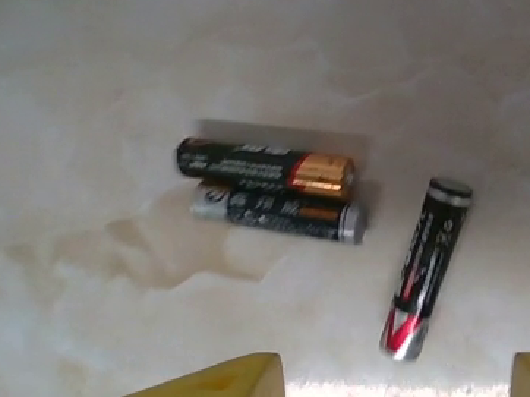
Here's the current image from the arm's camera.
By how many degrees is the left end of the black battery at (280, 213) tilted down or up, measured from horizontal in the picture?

Up by 10 degrees

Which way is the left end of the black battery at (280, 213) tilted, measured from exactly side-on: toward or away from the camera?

Away

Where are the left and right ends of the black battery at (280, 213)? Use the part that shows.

(193, 198) and (364, 227)

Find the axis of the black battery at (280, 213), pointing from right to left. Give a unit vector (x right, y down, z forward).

x=-0.90, y=-0.16, z=0.40

